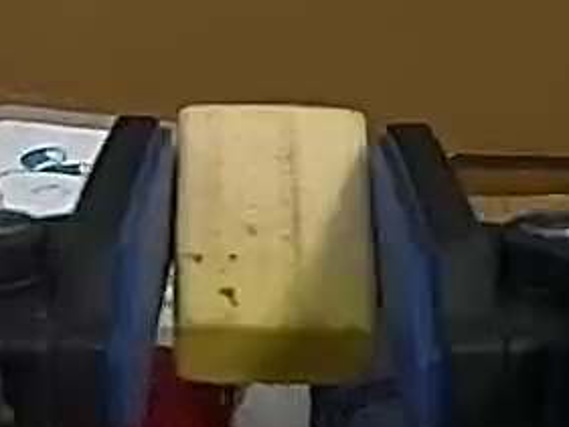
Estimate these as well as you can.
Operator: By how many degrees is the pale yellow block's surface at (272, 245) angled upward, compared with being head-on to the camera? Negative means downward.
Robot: 33
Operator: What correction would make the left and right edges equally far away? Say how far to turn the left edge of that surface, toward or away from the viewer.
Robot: turn it 2 degrees away from the viewer
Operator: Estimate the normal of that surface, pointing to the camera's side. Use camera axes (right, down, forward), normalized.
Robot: x=0.03, y=-0.57, z=-0.82
